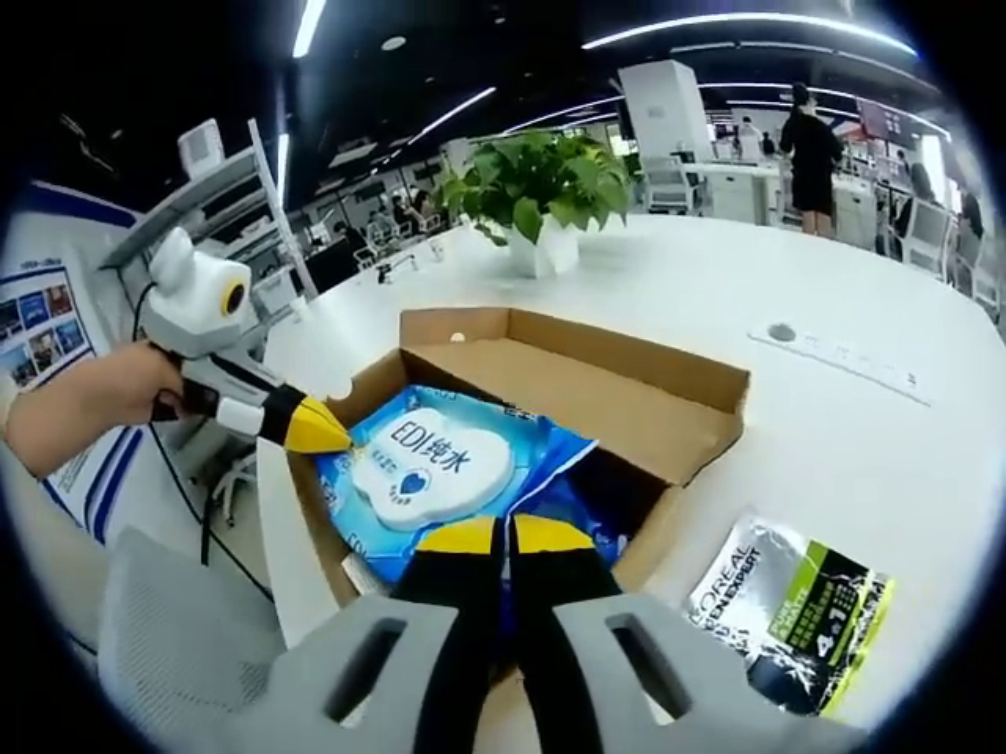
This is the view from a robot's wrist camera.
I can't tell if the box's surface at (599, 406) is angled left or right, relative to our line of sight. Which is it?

right

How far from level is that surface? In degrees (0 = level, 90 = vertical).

28 degrees

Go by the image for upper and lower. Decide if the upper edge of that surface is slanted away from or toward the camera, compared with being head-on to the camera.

away

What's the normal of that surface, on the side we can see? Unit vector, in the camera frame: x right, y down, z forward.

(0.10, -0.95, -0.30)

